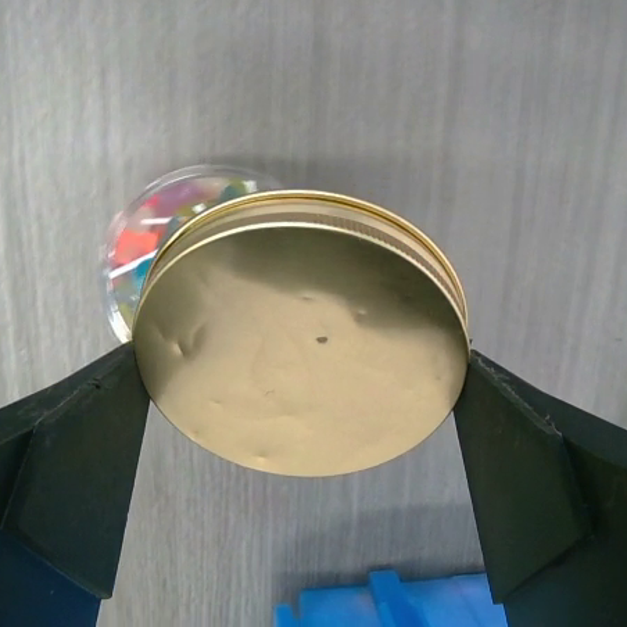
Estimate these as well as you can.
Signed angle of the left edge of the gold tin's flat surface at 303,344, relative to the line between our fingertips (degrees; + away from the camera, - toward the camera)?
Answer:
2
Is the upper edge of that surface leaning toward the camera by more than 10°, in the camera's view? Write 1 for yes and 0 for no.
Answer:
1
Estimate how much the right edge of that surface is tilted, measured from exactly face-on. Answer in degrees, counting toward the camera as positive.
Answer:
4
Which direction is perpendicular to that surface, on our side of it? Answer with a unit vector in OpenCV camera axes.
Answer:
(-0.04, 0.49, -0.87)
